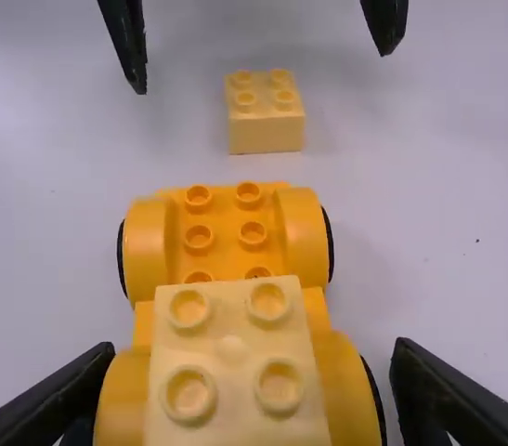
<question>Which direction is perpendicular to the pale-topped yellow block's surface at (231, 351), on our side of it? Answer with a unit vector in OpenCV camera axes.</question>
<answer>x=0.00, y=-0.67, z=-0.74</answer>
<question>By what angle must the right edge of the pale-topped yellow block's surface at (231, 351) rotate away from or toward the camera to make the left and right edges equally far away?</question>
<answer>Turn it away from the camera by 3 degrees</answer>
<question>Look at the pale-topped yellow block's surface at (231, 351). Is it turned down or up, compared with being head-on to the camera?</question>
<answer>Up</answer>
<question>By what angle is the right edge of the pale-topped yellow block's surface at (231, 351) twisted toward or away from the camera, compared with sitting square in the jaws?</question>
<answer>Away from the camera by 1 degree</answer>
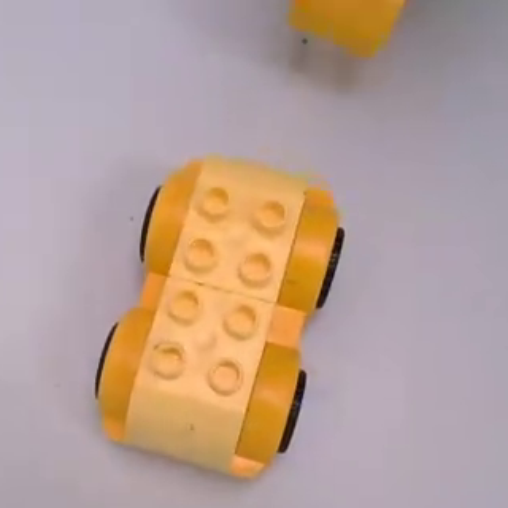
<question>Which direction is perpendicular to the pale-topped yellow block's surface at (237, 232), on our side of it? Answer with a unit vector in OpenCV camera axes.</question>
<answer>x=0.03, y=-0.36, z=-0.93</answer>
